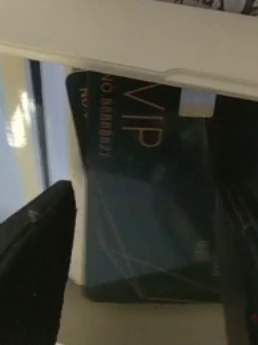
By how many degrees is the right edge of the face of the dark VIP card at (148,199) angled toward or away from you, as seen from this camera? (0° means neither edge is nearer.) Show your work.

Normal (right, down, forward): (-0.12, 0.58, -0.81)
Result: toward by 7°

